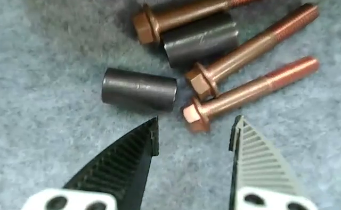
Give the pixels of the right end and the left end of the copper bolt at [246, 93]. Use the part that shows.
[317, 61] and [185, 121]
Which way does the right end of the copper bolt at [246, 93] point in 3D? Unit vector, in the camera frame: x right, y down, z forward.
(0.91, -0.40, 0.11)
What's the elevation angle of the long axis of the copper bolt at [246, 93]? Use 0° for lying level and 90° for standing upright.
8 degrees.
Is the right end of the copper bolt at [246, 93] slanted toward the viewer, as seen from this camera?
No.
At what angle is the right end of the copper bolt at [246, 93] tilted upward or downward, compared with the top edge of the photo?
24 degrees upward.
